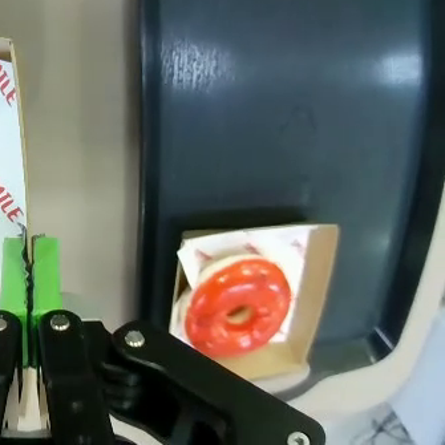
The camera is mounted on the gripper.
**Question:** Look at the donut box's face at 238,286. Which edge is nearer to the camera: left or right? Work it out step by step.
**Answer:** Normal (right, down, forward): (0.37, 0.34, -0.86)
Result: the left edge

